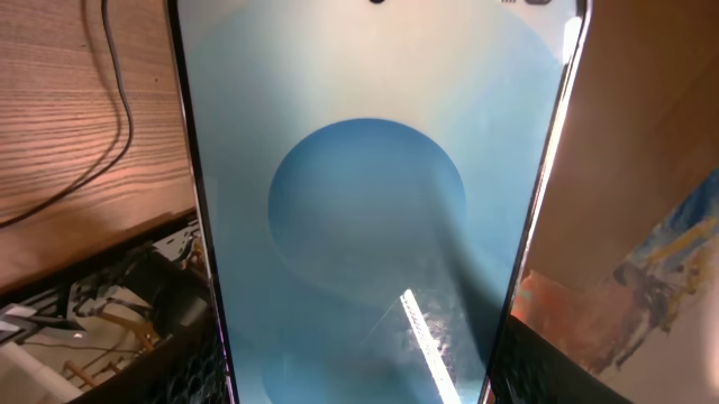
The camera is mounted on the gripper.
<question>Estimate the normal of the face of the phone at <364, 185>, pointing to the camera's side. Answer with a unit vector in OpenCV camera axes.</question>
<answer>(0.00, 0.37, -0.93)</answer>
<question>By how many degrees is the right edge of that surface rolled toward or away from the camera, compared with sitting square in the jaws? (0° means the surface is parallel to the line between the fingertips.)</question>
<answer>0 degrees</answer>
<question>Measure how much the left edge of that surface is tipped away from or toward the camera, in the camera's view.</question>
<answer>toward the camera by 1 degree</answer>
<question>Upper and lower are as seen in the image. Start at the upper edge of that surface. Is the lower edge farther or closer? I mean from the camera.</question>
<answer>farther</answer>
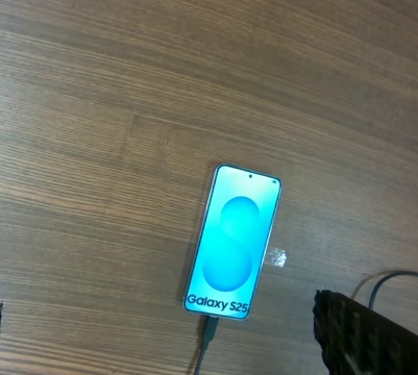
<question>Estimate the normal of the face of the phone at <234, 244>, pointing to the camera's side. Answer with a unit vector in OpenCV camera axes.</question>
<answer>(0.28, 0.06, -0.96)</answer>
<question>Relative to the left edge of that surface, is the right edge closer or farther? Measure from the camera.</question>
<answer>farther</answer>
